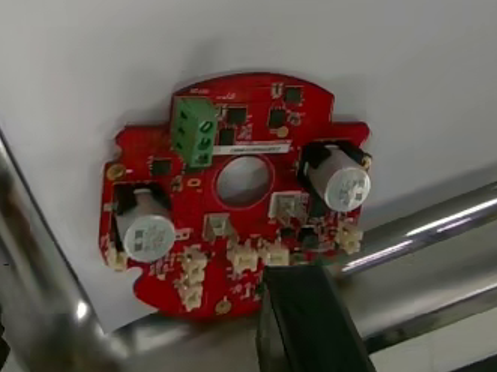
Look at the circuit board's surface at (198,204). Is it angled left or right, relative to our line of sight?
right

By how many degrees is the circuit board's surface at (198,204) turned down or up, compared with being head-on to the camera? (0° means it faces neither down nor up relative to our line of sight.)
down by 35 degrees

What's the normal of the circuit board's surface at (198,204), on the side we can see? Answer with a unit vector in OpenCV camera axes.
[0.37, 0.52, -0.77]

